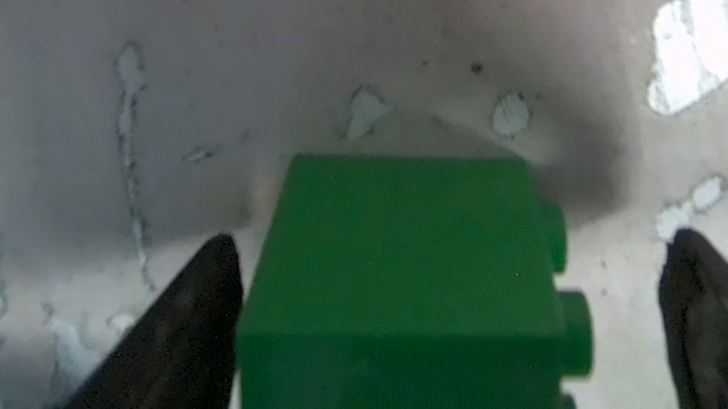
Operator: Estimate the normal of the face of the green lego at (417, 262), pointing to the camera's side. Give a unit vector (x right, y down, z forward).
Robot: x=-0.02, y=-0.79, z=-0.61
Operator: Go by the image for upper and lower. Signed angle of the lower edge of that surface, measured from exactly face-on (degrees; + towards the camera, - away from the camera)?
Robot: 49
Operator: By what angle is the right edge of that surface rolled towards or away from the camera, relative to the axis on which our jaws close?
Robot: 2° away
